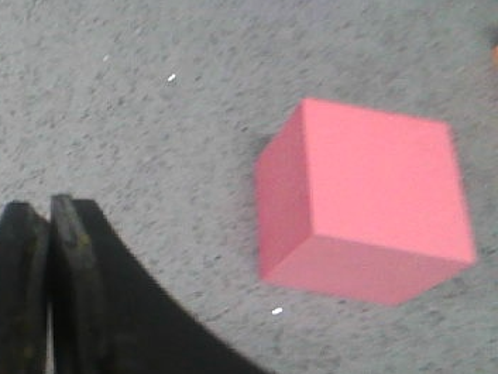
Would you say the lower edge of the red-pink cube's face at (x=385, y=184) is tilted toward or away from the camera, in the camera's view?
toward

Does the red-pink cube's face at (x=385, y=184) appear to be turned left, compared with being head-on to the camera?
no

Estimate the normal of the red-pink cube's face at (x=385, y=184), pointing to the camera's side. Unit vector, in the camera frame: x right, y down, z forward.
x=0.32, y=-0.42, z=-0.85

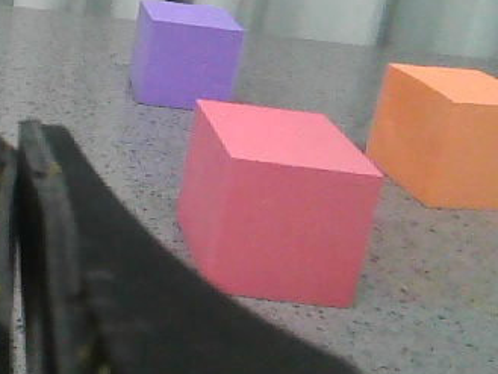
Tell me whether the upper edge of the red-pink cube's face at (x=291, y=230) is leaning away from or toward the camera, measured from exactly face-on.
toward

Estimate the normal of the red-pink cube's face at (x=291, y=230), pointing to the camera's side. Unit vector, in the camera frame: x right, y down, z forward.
x=0.23, y=0.46, z=-0.86

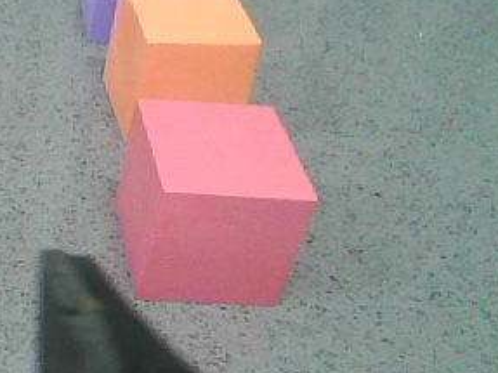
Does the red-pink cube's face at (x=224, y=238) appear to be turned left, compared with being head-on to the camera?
no

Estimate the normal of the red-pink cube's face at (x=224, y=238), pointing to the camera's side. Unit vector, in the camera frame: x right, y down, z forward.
x=0.22, y=0.66, z=-0.72

